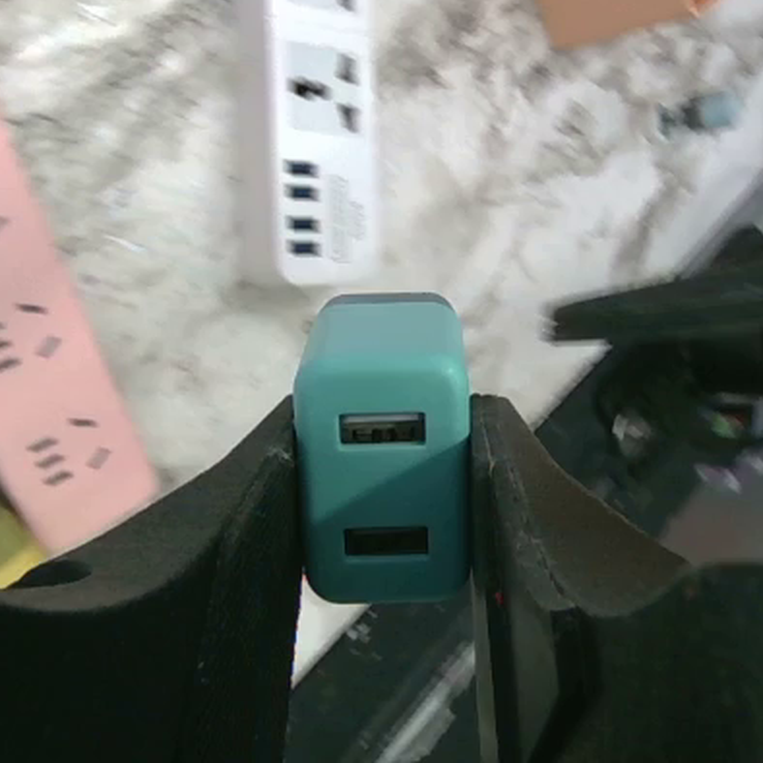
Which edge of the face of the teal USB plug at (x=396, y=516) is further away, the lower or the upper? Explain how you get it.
Normal (right, down, forward): [-0.02, 0.25, -0.97]
Result: the lower edge
